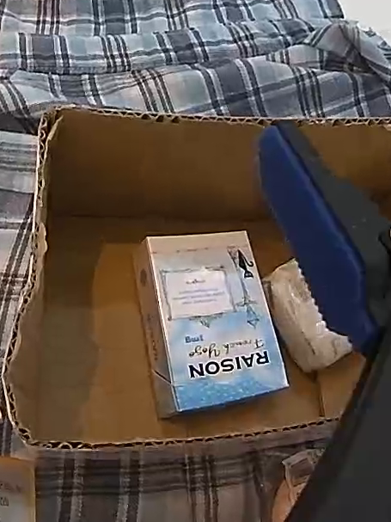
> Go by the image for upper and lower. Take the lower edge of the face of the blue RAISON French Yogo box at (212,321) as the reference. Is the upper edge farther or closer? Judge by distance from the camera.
Farther.
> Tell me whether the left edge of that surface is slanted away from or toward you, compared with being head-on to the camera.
Toward.
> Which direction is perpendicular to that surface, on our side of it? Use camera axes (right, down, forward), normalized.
x=0.38, y=-0.38, z=-0.84
